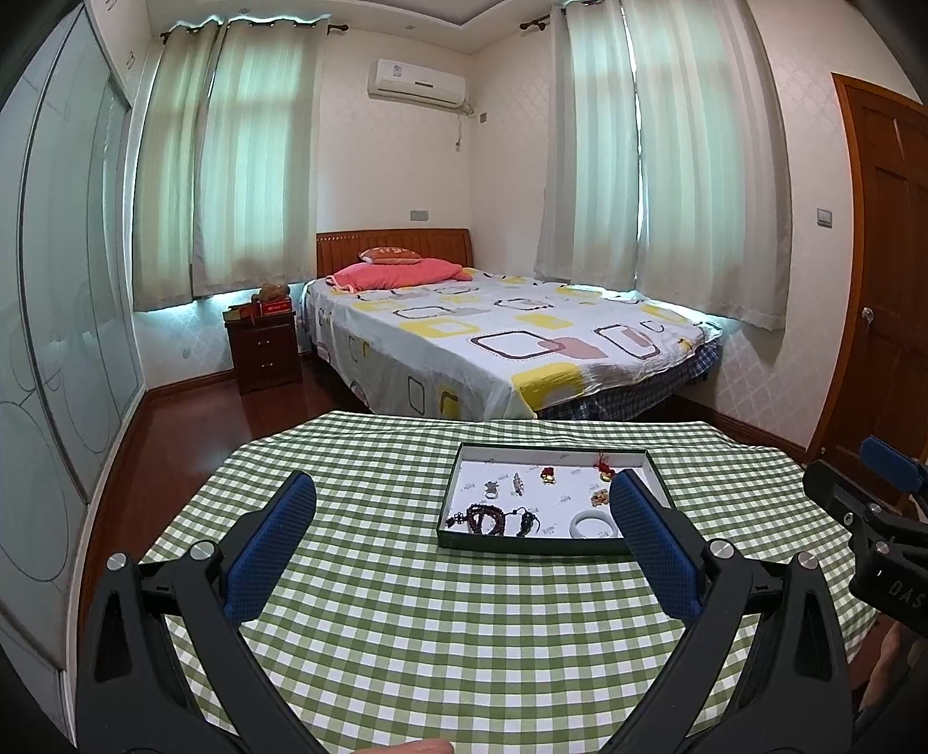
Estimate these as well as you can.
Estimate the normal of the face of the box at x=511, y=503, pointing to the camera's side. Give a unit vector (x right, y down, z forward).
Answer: x=0.01, y=-0.93, z=-0.38
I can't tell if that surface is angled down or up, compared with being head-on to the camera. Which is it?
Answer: Up
